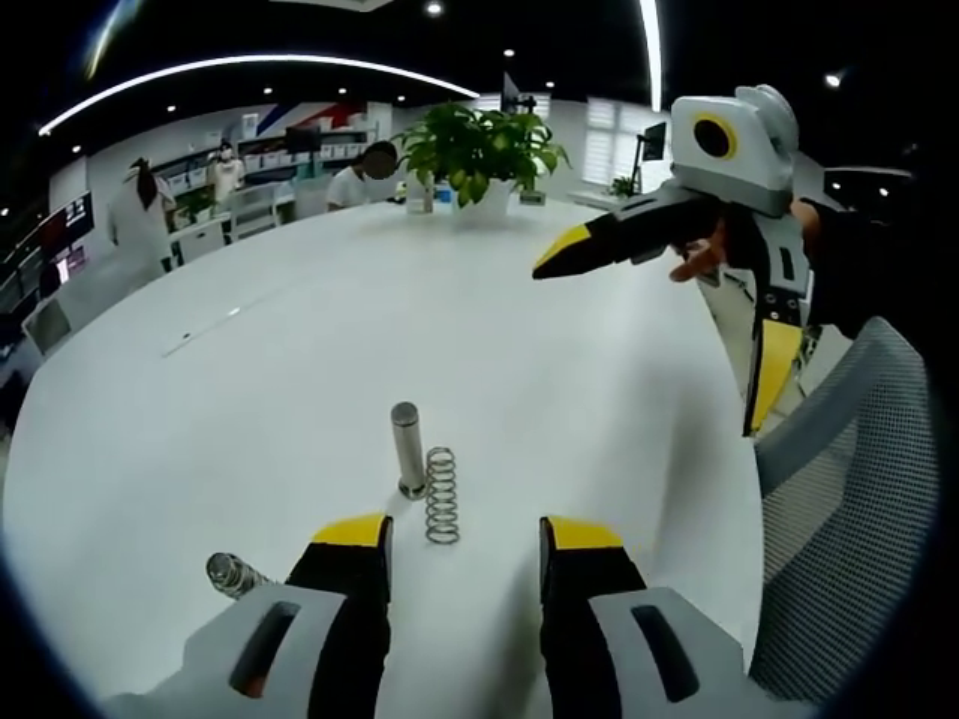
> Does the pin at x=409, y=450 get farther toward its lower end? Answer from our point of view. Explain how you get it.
Ends: lower x=415, y=499; upper x=403, y=401
Axis, upper to lower (right, down, forward): x=-0.08, y=0.82, z=0.57
Result: Yes.
